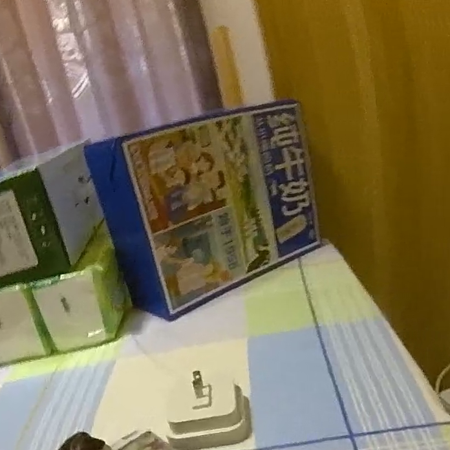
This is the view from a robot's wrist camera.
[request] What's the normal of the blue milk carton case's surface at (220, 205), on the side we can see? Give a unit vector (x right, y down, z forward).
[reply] x=0.63, y=0.09, z=-0.77
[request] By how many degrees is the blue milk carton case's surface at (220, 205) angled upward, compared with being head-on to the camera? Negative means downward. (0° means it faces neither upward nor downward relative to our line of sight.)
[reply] -4
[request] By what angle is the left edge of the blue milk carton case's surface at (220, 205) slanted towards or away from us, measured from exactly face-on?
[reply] 38 degrees towards
